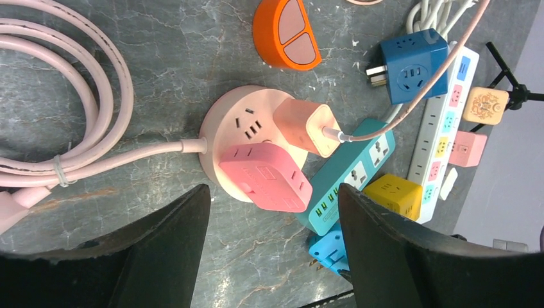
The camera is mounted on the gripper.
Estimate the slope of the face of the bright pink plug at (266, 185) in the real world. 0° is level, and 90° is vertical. 66 degrees
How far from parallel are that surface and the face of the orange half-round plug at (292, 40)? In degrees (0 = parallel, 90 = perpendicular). 65 degrees
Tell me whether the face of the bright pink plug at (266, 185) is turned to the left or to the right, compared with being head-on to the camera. left
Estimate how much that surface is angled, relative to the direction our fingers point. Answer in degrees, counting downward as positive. 0
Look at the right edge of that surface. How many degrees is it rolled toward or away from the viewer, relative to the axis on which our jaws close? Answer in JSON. {"direction": "toward", "degrees": 23}
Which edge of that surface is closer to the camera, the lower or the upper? upper
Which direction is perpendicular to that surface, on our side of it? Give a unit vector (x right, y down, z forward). x=-0.40, y=0.71, z=-0.58
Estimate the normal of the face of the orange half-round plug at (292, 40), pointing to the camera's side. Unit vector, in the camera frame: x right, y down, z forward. x=0.57, y=0.28, z=-0.77
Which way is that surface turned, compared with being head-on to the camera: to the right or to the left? right
